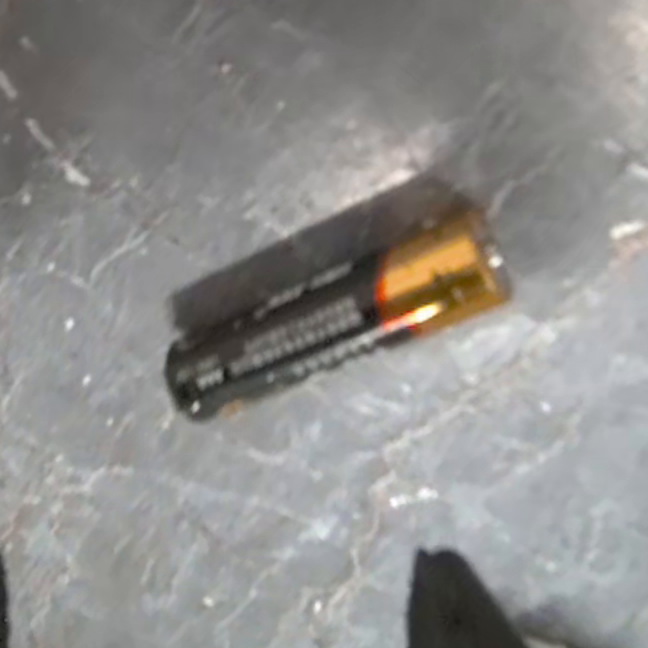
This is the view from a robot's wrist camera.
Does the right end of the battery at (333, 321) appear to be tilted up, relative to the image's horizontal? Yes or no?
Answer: yes
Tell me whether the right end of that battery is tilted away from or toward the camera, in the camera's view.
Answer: toward
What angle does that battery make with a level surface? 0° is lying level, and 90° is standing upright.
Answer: 2°
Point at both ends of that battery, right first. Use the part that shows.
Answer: (499, 253) and (169, 388)
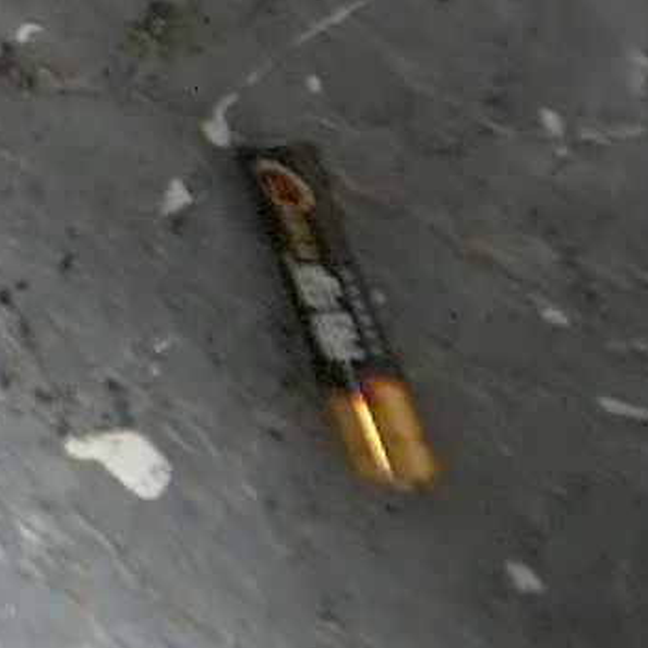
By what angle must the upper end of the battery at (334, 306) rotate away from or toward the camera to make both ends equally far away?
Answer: turn it away from the camera by 2°
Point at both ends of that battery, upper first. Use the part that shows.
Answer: (274, 143) and (402, 488)
